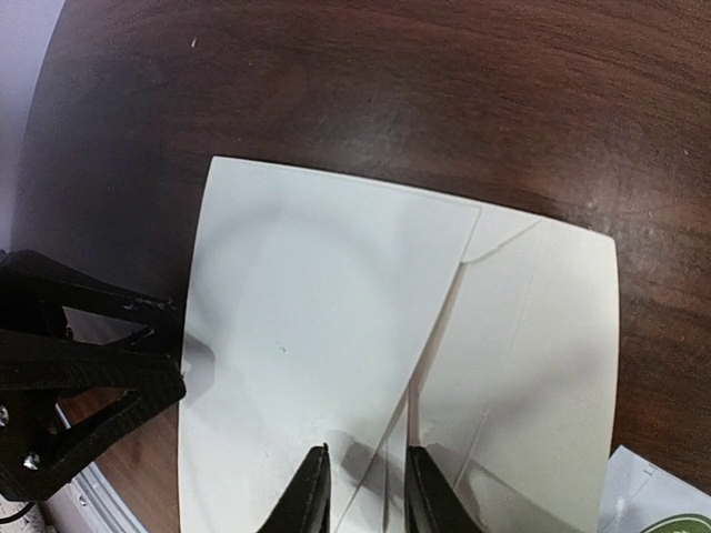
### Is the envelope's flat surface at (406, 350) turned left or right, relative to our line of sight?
Left

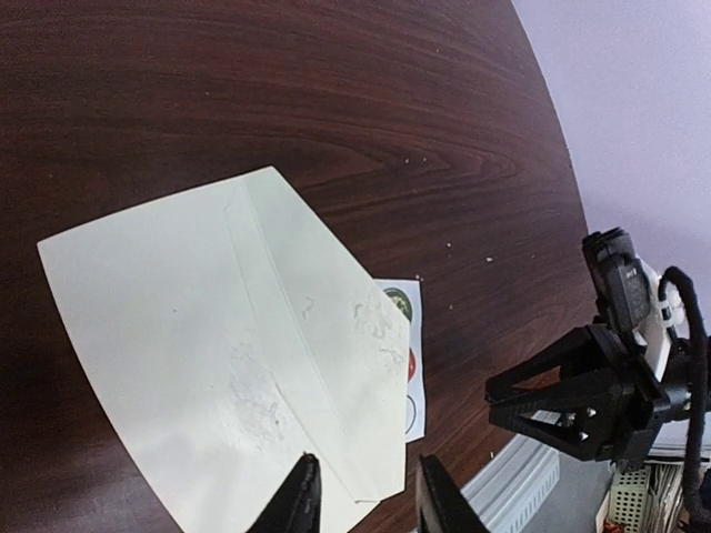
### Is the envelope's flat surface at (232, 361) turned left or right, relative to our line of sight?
Right

